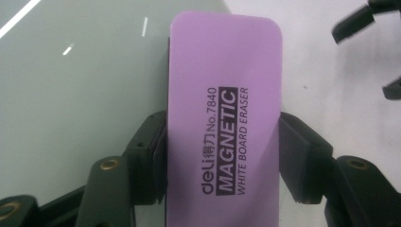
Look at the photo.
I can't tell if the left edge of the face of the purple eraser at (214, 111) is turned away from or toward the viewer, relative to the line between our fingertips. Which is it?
toward
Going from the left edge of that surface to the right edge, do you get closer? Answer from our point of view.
no
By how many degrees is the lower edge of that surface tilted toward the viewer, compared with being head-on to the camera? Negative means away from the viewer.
5
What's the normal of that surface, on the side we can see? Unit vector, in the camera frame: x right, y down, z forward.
x=0.14, y=-0.07, z=-0.99
